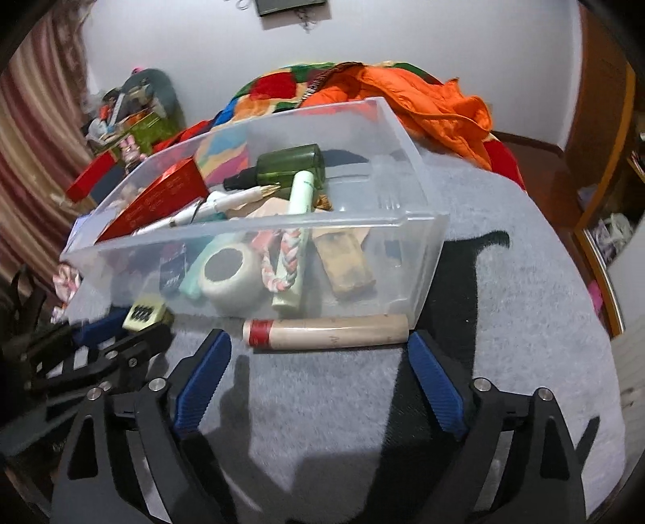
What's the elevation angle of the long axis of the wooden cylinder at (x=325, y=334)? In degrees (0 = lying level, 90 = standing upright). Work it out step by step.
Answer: Ends: left (x=242, y=335); right (x=408, y=328)
Axis, right to left (right, down, forward): (-0.99, 0.08, 0.11)
Up: (-0.15, -0.65, -0.75)
Result: 1 degree
